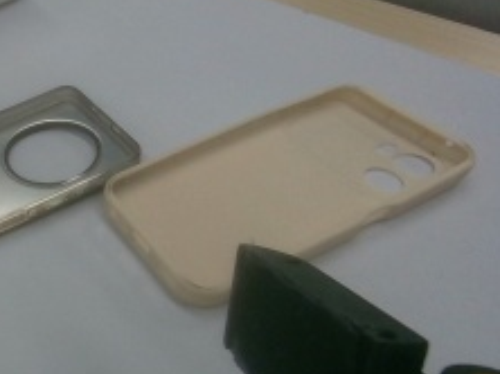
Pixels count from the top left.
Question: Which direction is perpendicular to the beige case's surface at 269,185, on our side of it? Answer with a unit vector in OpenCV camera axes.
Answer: x=0.23, y=-0.71, z=-0.66

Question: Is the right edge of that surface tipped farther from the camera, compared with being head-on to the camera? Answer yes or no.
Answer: Yes

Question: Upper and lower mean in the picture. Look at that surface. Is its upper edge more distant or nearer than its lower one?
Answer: More distant

